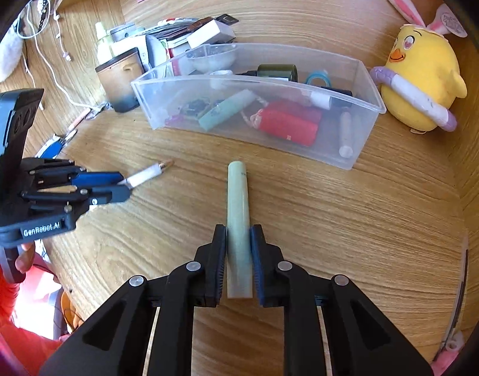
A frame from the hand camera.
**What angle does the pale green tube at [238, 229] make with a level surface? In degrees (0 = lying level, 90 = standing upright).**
0°

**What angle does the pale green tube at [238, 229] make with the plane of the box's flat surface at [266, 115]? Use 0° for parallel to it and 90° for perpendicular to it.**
63°

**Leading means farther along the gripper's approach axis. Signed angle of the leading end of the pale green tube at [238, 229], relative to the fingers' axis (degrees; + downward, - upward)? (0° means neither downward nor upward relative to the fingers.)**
-39

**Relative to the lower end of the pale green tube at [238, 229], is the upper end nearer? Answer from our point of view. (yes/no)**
no

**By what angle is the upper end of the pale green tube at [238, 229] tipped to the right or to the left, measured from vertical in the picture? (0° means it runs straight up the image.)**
left by 2°

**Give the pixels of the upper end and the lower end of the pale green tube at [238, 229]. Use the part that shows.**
[236, 161] and [240, 298]

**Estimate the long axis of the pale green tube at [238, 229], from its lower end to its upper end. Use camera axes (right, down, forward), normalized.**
(-0.03, -0.81, 0.58)

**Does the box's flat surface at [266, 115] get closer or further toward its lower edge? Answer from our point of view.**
further

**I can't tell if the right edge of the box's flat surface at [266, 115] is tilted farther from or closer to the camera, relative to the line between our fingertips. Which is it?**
closer

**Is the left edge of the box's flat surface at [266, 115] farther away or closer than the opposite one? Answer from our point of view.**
farther away

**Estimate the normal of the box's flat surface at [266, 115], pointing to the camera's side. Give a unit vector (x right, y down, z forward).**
(-0.41, 0.81, -0.42)

